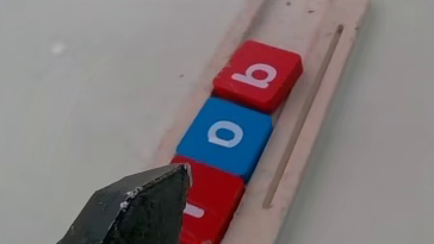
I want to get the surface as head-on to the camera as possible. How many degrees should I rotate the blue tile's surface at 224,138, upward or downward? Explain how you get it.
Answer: Normal (right, down, forward): [-0.09, -0.60, -0.80]
Result: Turn it 35° downward
